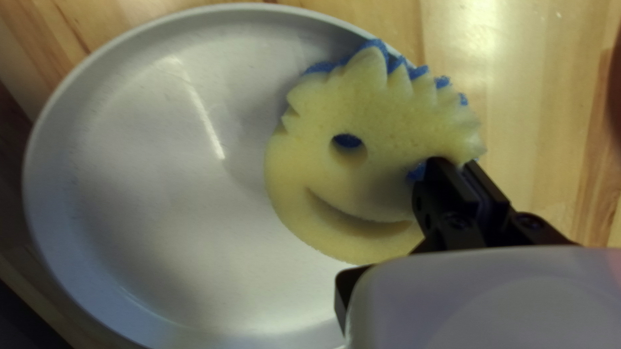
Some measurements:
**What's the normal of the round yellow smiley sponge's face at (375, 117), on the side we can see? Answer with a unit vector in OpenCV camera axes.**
x=-0.21, y=0.50, z=-0.84

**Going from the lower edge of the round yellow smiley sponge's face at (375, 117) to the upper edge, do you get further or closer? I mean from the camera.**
Closer

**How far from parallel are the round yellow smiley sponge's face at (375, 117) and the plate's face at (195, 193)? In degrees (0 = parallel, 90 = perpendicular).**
20 deg

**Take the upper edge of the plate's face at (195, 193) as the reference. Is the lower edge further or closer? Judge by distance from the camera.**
Further

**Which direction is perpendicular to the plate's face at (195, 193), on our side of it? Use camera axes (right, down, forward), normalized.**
x=0.15, y=0.48, z=-0.86

